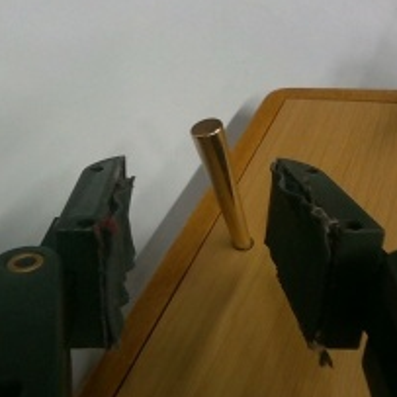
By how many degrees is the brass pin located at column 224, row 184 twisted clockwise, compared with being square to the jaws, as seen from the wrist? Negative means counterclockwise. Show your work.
Ends: lower column 244, row 250; upper column 204, row 119
Axis, upper to lower (right, down, forward): (0.26, 0.70, 0.66)
Fingers: (-0.08, -0.36, 0.93)
Result: -20
